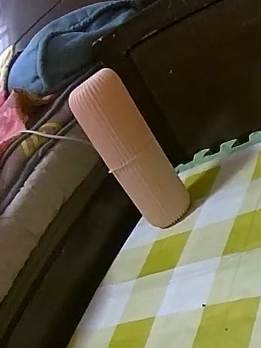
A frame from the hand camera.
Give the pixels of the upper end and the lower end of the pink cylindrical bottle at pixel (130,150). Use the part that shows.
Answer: (88,77) and (176,221)
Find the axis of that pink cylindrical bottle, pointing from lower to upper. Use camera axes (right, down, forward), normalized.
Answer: [-0.55, -0.78, -0.29]
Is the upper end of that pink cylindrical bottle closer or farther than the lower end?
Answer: Closer.
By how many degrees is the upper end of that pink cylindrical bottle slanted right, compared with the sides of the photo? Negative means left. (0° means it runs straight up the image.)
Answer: -31
